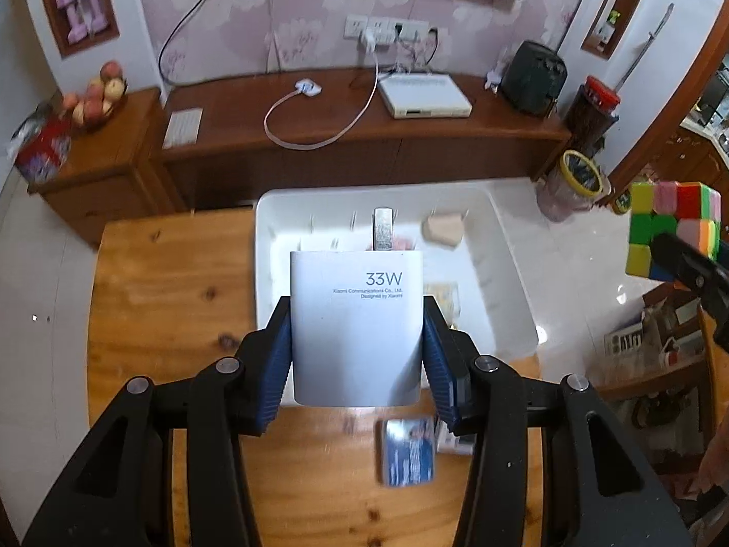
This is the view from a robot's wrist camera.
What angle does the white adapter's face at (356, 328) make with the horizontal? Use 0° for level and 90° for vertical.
27°

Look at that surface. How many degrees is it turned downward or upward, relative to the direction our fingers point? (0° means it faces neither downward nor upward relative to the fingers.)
upward by 21°

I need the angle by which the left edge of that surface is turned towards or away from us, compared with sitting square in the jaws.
away from us by 1°

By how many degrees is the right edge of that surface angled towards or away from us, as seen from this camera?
0°

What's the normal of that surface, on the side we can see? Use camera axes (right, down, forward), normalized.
(0.02, 0.06, -1.00)

